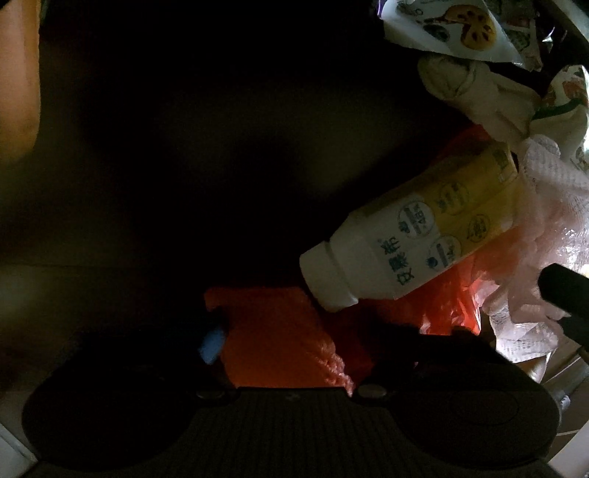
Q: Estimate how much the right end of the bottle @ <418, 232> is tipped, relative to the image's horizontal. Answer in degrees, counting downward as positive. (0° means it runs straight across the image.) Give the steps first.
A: Ends: right <519, 166>; left <310, 292>
Result: -31
